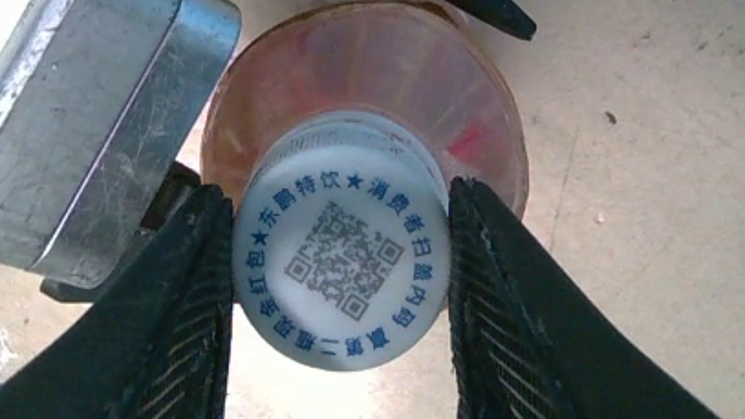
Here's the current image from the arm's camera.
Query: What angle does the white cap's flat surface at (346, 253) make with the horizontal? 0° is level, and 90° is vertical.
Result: 5°.
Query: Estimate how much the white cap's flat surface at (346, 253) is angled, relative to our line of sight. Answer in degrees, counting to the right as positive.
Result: 1
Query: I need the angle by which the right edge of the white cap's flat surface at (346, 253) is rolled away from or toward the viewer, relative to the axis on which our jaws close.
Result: Away by 1°.
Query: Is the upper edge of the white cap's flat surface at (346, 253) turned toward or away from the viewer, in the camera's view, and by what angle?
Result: Toward by 22°.
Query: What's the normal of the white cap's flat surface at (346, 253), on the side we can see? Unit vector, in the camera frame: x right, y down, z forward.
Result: x=0.06, y=0.31, z=-0.95
